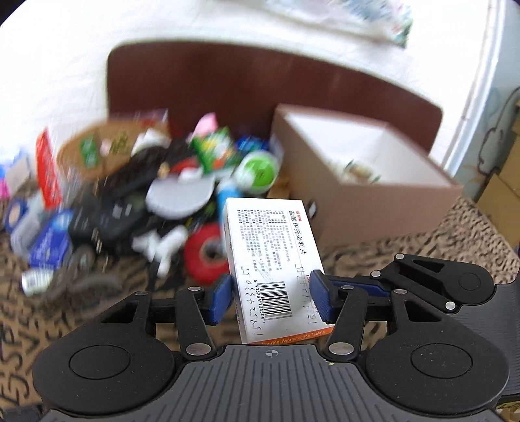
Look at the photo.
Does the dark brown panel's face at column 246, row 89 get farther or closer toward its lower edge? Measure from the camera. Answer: Farther
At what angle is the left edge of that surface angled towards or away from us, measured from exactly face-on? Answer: 10° towards us
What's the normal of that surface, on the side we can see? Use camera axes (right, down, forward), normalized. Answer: (0.23, 0.59, -0.77)
